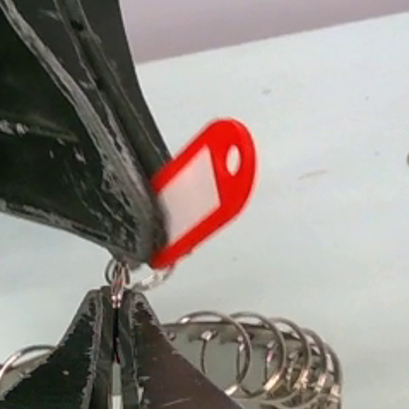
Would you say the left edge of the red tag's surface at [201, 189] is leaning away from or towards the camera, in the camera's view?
Away from the camera
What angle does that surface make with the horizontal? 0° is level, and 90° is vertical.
66 degrees
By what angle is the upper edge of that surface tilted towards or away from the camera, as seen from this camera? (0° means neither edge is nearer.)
1 degree towards the camera
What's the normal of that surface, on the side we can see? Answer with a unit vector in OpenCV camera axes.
x=-0.78, y=0.03, z=-0.63
